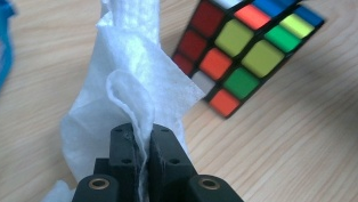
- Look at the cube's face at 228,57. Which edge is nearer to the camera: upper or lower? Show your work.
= Normal (right, down, forward): (-0.54, 0.45, -0.71)
Result: Upper.
